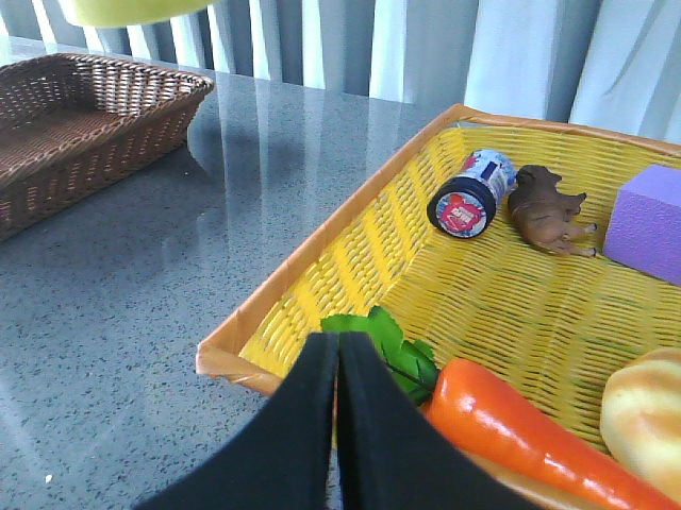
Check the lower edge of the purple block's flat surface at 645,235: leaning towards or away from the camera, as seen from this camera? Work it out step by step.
Normal (right, down, forward): x=-0.70, y=0.43, z=-0.57
Result: away from the camera
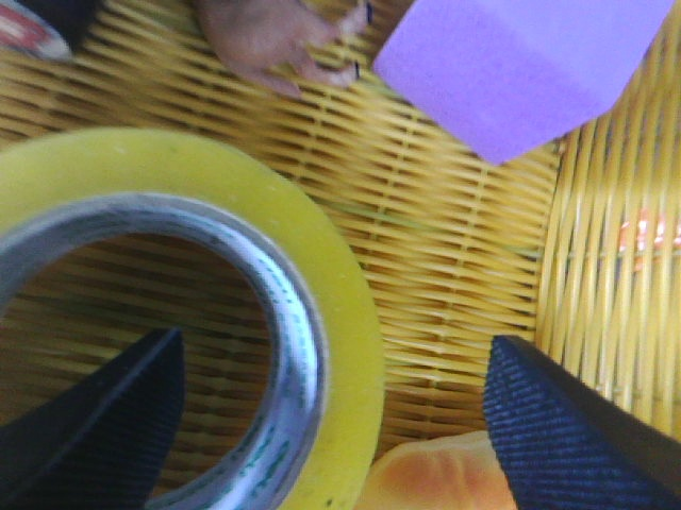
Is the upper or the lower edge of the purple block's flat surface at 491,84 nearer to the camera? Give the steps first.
Normal (right, down, forward): x=-0.53, y=0.83, z=-0.17
Result: the upper edge
